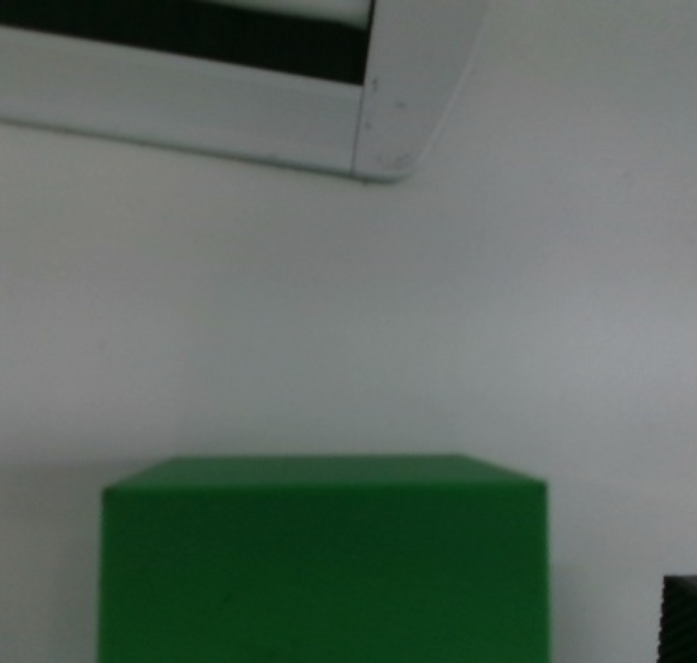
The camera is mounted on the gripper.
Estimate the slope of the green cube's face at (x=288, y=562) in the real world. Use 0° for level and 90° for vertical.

3 degrees

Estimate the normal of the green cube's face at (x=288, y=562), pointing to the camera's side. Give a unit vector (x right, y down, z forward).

[0.06, -0.04, -1.00]

